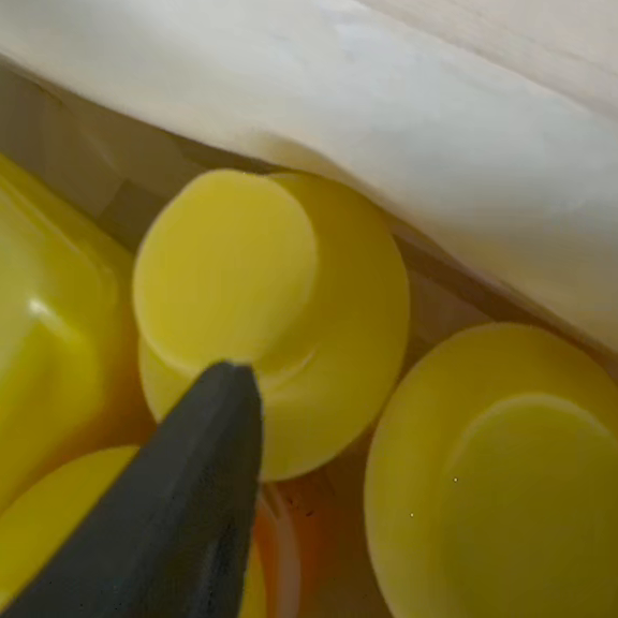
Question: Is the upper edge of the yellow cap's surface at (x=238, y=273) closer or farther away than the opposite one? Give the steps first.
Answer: Normal (right, down, forward): [-0.14, -0.10, -0.99]
Result: farther away

